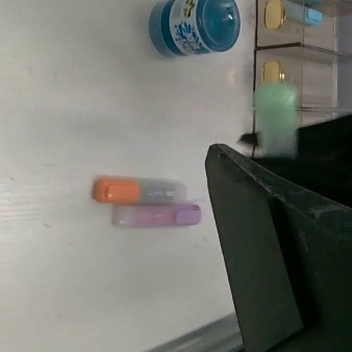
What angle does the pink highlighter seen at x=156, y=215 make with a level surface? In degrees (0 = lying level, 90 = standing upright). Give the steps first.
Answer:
Ends: right x=200, y=214; left x=112, y=217
Axis, left to right (right, down, forward): x=0.77, y=0.01, z=0.63
Up: x=0.71, y=0.13, z=-0.69
Result: 7°
